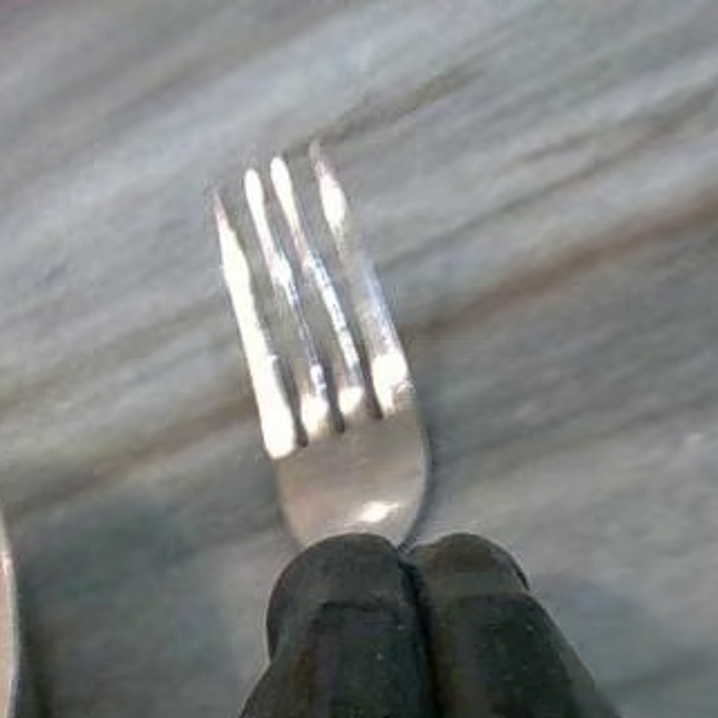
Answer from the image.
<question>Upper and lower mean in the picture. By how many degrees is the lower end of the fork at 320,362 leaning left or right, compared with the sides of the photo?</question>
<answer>20° right</answer>
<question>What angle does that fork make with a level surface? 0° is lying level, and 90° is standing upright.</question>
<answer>1°</answer>
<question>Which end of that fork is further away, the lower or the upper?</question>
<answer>the upper end</answer>
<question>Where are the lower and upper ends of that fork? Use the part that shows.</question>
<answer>387,546 and 248,165</answer>
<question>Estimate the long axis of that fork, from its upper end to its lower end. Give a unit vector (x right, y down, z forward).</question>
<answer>x=0.25, y=0.59, z=-0.77</answer>
